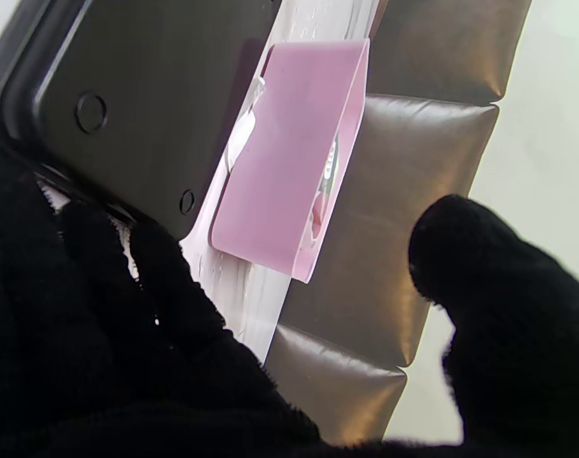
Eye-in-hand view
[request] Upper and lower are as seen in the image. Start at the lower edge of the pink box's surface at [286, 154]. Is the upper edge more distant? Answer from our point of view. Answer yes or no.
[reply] Yes
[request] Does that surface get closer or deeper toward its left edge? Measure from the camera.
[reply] Deeper
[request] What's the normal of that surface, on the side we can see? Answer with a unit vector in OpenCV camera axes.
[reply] (-0.21, -0.19, -0.96)
